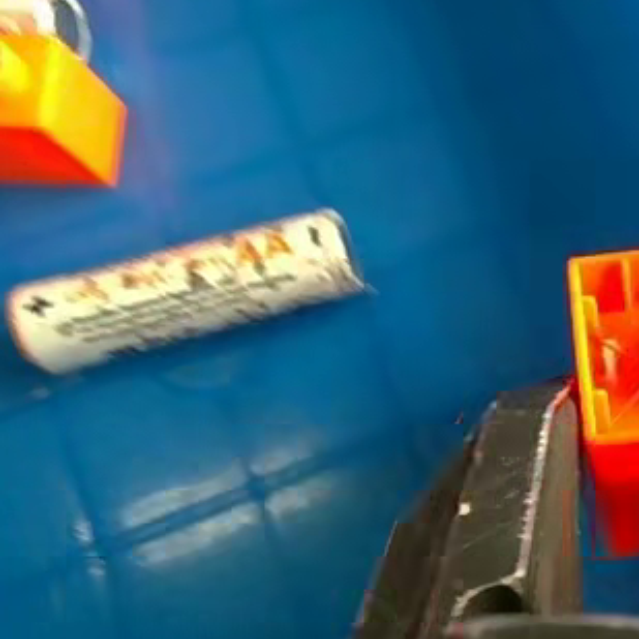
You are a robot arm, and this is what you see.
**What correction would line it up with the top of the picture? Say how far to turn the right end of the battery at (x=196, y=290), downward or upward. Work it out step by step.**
Ends: right (x=351, y=246); left (x=15, y=341)
Result: turn it 16° down

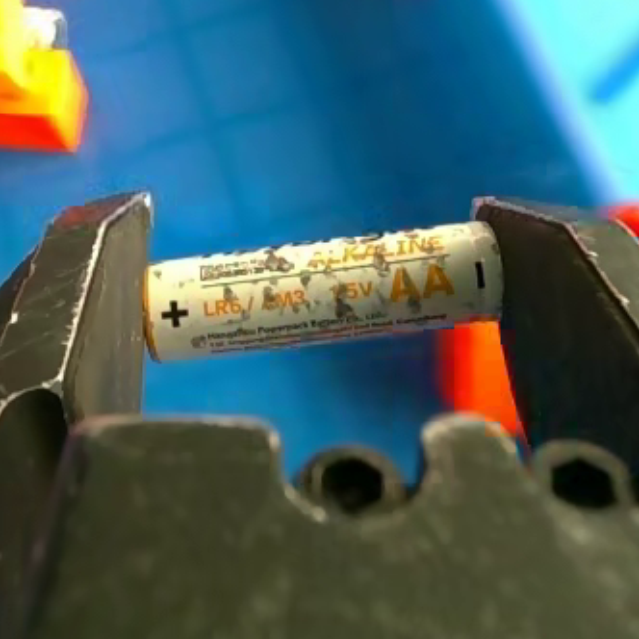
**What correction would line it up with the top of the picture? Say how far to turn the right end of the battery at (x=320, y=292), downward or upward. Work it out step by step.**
Ends: right (x=500, y=265); left (x=144, y=319)
Result: turn it 9° down

